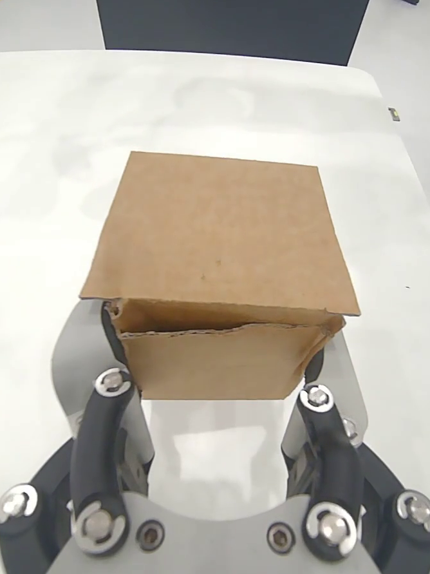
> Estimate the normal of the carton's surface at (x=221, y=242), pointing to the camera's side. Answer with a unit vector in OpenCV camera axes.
(0.05, -0.64, -0.77)
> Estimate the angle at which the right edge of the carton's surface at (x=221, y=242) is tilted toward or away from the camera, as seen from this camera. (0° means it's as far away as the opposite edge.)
5 degrees away.
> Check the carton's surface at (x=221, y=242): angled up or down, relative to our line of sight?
Up.
